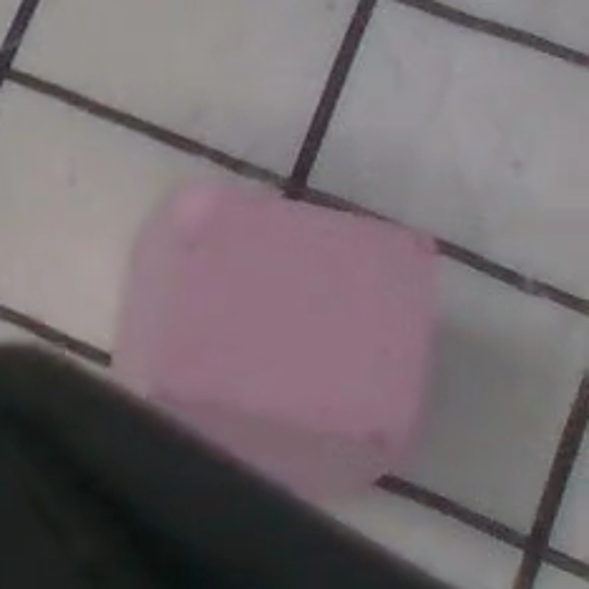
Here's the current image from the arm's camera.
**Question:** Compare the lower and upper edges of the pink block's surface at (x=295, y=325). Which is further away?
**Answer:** Upper

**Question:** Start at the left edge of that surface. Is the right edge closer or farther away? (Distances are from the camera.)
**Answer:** Farther away

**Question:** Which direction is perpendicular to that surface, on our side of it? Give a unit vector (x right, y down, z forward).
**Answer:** (0.25, -0.26, -0.93)

